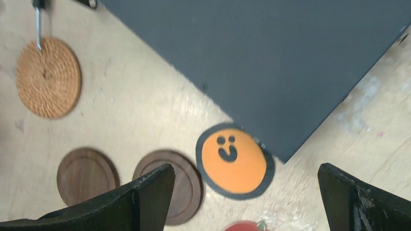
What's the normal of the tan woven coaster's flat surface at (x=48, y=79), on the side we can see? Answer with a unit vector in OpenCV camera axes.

x=-0.37, y=-0.01, z=-0.93

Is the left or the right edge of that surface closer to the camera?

The right edge.

